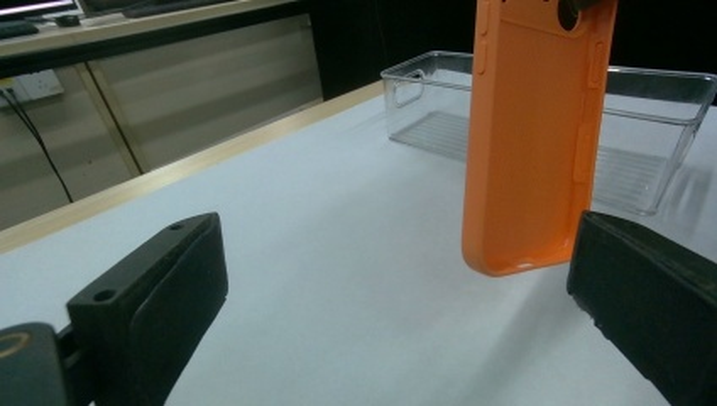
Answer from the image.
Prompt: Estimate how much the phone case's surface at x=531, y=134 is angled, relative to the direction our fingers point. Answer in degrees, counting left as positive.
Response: -29

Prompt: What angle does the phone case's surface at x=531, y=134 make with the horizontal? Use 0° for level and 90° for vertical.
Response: 71 degrees.

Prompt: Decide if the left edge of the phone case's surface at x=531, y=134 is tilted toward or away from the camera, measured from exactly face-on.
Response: Toward.

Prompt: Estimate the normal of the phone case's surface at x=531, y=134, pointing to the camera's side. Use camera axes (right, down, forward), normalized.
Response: (0.48, 0.15, -0.87)

